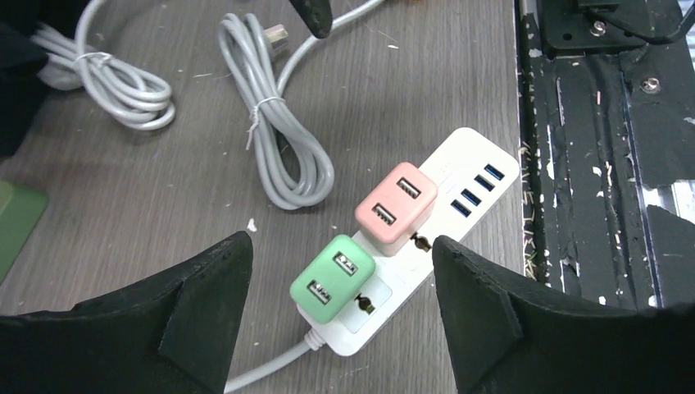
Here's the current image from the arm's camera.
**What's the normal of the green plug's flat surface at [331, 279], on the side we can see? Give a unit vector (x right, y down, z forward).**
(-0.10, -0.25, -0.96)

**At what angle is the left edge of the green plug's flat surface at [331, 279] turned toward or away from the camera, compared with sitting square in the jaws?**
away by 6°

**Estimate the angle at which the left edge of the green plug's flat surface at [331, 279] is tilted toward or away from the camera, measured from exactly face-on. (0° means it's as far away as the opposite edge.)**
away by 8°

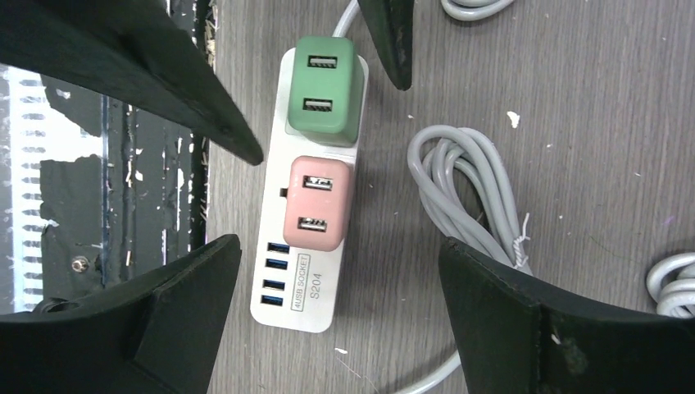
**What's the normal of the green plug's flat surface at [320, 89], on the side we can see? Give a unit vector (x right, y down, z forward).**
(-0.10, 0.01, -0.99)

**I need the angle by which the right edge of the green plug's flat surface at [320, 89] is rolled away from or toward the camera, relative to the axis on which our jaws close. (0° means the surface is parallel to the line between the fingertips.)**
toward by 7°

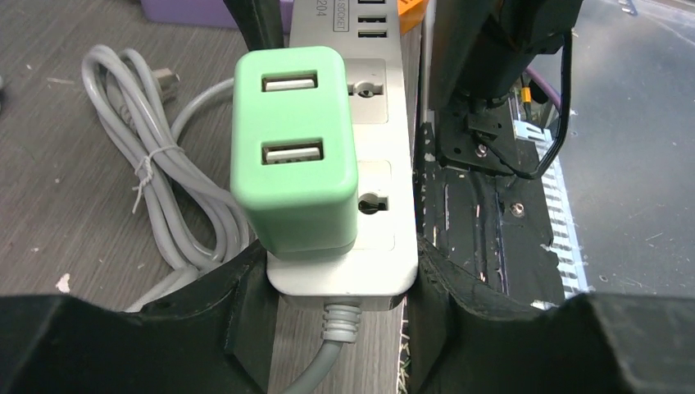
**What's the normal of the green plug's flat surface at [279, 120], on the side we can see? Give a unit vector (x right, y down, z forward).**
(0.02, -0.39, -0.92)

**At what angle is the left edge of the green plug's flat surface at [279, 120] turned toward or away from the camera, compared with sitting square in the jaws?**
toward by 1°

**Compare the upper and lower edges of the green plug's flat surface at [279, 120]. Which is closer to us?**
lower

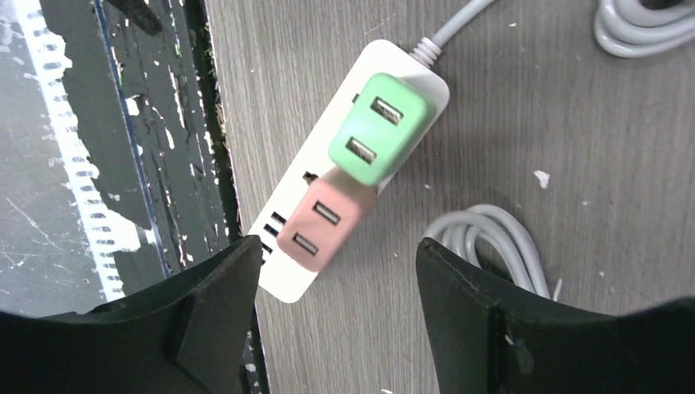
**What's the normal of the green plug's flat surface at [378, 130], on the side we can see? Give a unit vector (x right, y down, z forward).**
(-0.29, 0.22, -0.93)

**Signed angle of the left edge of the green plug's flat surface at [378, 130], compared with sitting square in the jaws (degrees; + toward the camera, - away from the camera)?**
-18

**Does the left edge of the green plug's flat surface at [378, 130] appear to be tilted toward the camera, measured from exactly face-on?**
no

